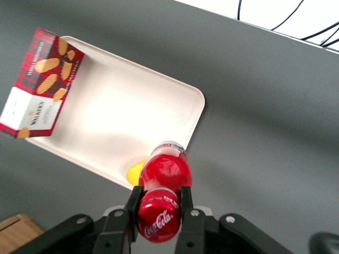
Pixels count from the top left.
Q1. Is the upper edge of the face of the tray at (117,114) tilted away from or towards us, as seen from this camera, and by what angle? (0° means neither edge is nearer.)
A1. away by 4 deg

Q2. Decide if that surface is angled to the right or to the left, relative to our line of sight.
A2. left

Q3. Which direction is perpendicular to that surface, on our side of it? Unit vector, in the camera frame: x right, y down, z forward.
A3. x=-0.10, y=0.00, z=-0.99

